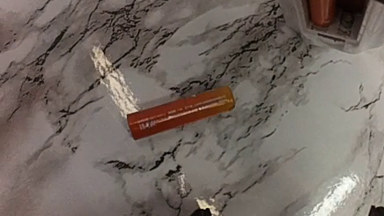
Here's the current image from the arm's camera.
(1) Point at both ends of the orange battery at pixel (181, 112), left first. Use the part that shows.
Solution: (129, 128) and (233, 96)
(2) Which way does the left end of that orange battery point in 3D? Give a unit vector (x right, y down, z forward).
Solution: [-0.95, 0.30, -0.13]
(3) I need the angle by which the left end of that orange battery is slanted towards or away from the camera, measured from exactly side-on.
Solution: 5 degrees towards the camera
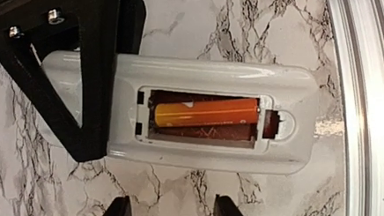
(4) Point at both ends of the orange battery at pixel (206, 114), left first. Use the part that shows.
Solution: (155, 117) and (258, 109)
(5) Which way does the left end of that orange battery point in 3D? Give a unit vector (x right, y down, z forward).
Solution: [-0.98, 0.06, 0.18]
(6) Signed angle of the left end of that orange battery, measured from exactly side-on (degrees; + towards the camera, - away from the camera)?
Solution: -8
